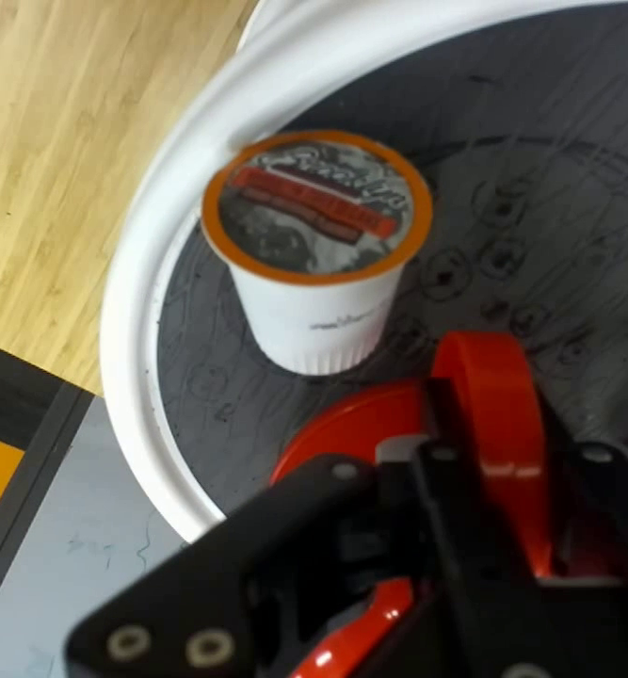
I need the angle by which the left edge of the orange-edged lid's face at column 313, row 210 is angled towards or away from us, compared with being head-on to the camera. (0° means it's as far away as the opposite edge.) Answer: Away by 4°.
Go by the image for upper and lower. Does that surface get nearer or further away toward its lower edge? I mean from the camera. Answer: Nearer.
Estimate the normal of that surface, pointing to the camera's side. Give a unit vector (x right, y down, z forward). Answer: x=-0.05, y=-0.58, z=-0.82
